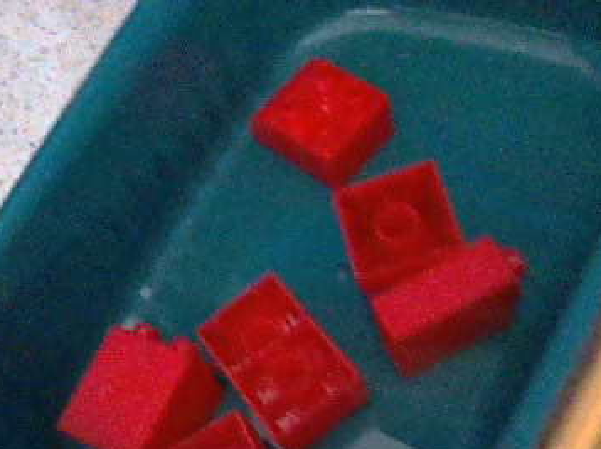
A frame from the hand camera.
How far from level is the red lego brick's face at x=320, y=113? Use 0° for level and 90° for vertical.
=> 1°
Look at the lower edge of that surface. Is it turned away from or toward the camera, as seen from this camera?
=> toward
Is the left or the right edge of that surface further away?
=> left
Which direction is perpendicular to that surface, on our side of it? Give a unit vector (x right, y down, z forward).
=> [-0.25, -0.53, -0.81]
